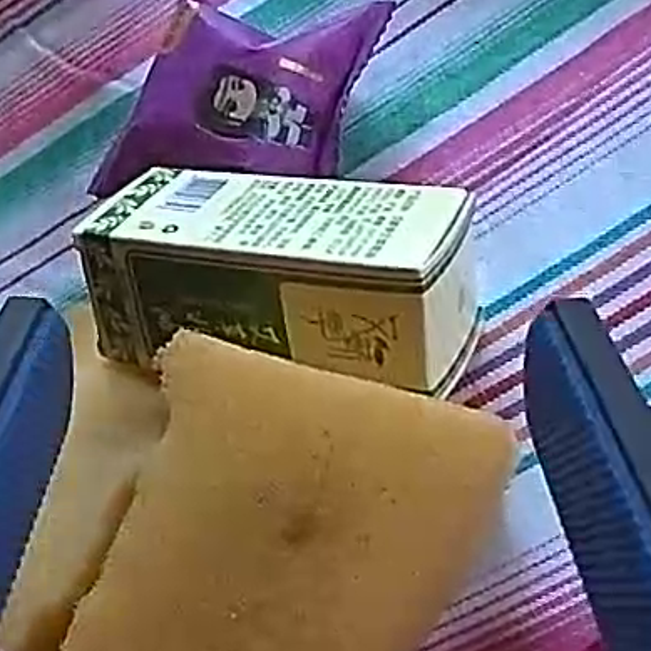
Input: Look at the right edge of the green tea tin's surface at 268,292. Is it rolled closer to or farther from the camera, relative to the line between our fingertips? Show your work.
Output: Normal (right, down, forward): [-0.38, 0.52, -0.77]
Line between the fingertips: [1.00, 0.00, 0.03]
Result: Closer
